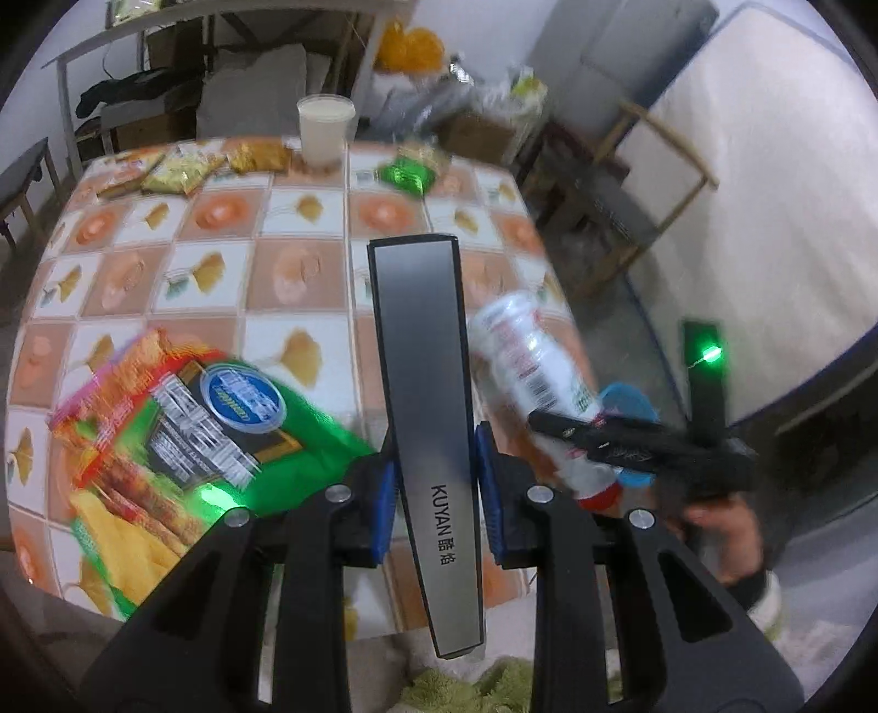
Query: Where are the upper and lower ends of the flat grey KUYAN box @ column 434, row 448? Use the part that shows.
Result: column 409, row 235 and column 463, row 656
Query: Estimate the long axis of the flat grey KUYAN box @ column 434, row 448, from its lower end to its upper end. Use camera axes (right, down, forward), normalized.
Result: [-0.10, -0.96, -0.26]
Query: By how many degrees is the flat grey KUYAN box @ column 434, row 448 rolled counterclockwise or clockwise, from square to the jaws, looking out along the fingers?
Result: 6 degrees CCW
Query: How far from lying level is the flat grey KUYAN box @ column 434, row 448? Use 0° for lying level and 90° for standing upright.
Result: 40 degrees
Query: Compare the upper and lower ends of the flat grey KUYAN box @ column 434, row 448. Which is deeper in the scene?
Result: lower
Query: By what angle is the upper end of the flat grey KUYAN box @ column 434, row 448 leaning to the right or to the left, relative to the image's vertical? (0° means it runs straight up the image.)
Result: 7 degrees left
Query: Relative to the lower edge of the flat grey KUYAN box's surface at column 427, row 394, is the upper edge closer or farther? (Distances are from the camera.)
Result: closer
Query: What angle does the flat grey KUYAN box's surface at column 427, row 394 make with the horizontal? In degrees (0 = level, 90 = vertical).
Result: 45 degrees
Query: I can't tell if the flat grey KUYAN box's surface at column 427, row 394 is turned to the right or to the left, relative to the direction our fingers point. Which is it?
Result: right
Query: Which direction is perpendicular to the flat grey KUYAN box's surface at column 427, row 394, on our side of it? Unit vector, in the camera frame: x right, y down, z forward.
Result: [0.16, 0.25, -0.96]
